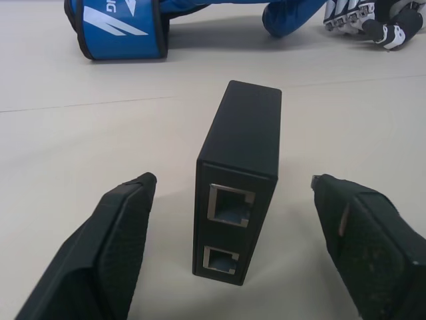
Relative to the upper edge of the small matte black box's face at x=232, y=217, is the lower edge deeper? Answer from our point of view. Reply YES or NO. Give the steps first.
Normal (right, down, forward): [-0.19, 0.51, -0.84]
Result: YES
